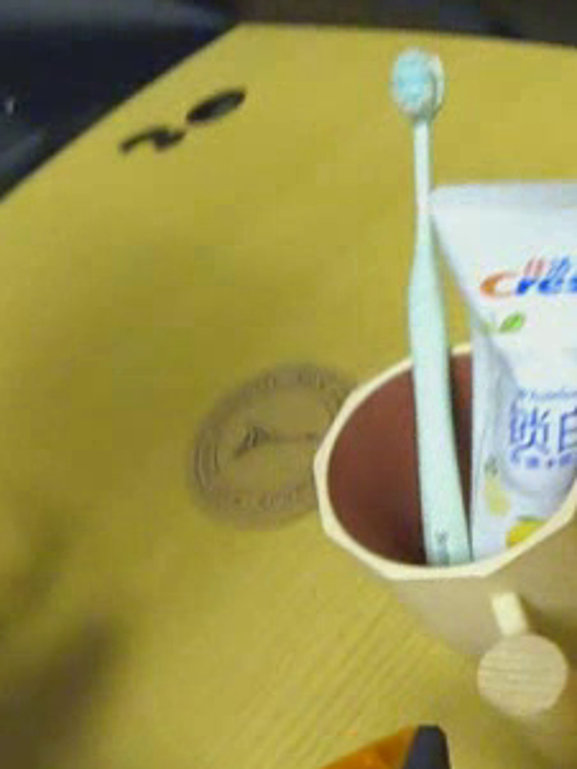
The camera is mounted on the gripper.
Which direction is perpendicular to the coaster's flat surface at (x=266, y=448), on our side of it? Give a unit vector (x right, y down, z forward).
[-0.43, -0.60, -0.67]

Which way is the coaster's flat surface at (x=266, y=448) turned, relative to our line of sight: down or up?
Up

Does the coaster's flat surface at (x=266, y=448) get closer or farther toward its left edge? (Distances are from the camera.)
Farther

